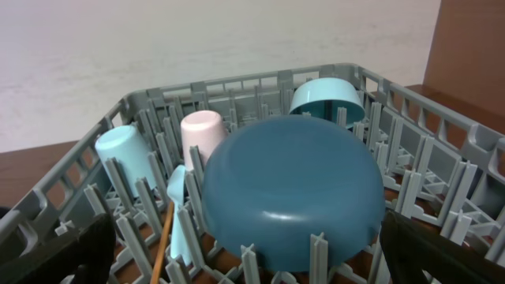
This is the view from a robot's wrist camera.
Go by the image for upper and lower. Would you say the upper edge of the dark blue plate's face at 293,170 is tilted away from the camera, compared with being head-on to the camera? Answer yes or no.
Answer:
Yes.
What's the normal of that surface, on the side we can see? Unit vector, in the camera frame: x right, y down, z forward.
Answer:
[-0.12, -0.79, -0.60]
